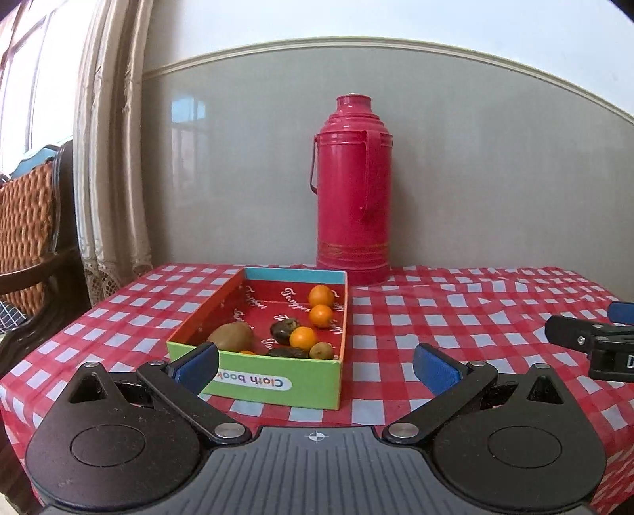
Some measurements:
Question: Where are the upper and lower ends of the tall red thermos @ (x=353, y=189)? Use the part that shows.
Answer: (x=350, y=93) and (x=353, y=285)

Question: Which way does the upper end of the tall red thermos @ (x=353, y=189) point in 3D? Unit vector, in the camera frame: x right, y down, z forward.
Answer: [-0.03, -0.96, -0.27]

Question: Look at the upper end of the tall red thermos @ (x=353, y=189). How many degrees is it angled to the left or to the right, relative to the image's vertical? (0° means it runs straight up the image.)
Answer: left by 1 deg

